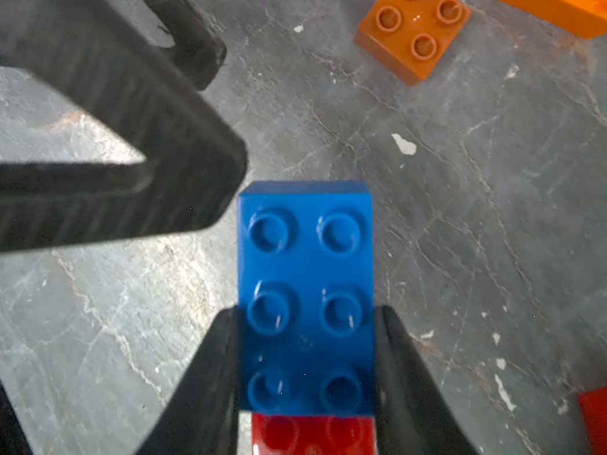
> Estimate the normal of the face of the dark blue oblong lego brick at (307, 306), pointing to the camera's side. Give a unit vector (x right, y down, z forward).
[-0.04, 0.07, -1.00]
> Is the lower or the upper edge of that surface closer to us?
the upper edge
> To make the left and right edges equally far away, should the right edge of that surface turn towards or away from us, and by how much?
turn it 2° away from us
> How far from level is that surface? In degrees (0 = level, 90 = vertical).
6°
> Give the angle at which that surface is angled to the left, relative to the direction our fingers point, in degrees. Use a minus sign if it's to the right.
2
